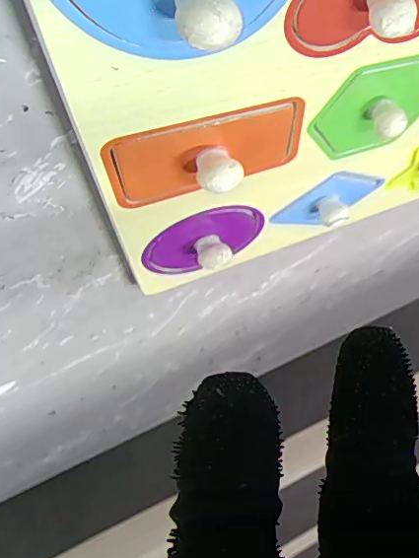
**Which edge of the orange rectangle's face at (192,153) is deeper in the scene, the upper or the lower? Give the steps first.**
Normal (right, down, forward): (0.42, 0.83, -0.37)
Result: lower

